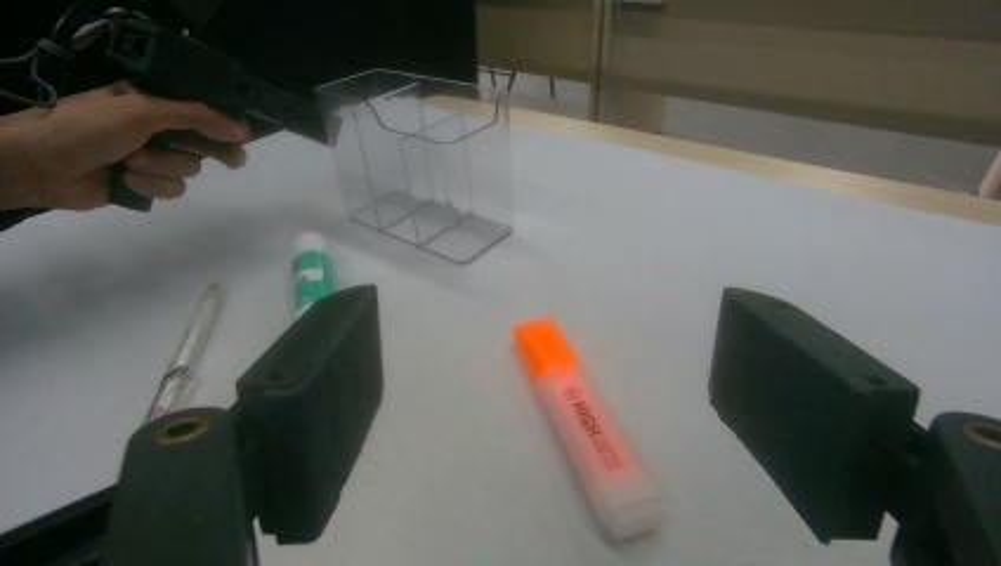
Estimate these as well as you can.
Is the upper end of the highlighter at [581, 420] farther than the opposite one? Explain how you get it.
Ends: upper [526, 321]; lower [643, 534]
Axis, lower to upper (right, down, forward): x=-0.29, y=-0.55, z=0.78
Result: Yes
